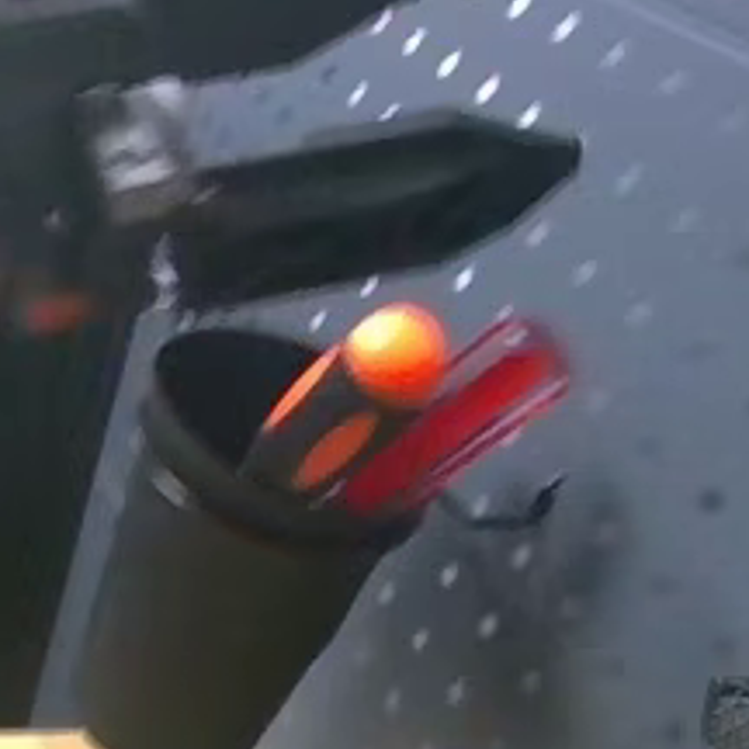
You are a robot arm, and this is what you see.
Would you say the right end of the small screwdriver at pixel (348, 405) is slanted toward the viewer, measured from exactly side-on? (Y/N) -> Y
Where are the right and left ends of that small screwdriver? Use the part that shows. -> (438, 320) and (261, 488)
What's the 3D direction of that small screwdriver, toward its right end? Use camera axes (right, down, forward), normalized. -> (0.64, -0.62, -0.46)
